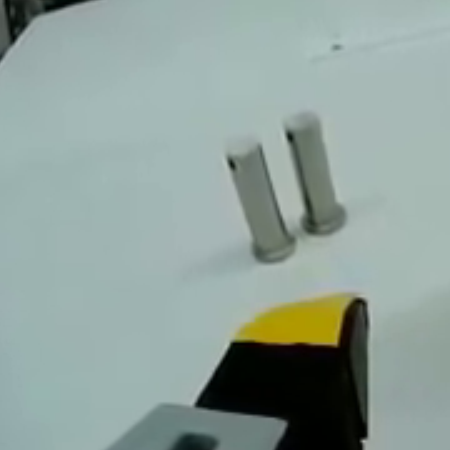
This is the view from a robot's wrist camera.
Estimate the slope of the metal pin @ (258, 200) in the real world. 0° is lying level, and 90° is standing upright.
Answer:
90°
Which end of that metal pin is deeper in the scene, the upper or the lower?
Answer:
lower
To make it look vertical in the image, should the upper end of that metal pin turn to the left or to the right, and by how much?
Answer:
turn it right by 18°
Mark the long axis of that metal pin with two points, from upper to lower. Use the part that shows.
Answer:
(240, 138) and (279, 260)
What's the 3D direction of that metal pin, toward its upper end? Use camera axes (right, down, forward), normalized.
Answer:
[-0.29, -0.77, -0.56]
